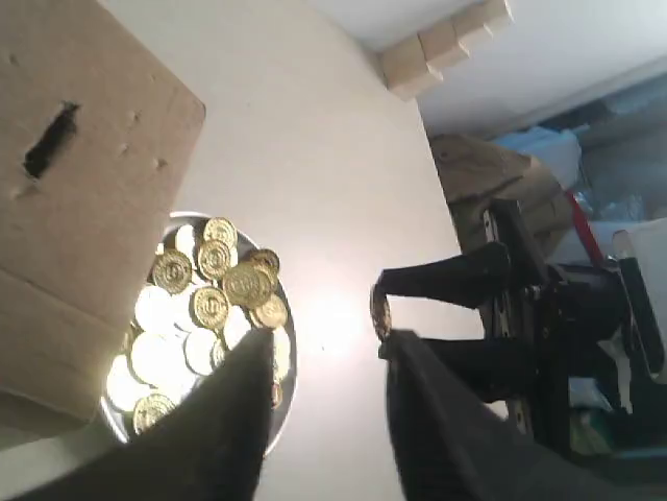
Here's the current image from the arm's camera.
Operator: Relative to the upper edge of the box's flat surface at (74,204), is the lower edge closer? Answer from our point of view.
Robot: yes
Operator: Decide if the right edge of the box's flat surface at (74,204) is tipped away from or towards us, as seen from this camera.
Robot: away
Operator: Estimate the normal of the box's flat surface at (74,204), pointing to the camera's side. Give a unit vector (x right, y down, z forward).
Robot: [0.81, -0.30, -0.51]
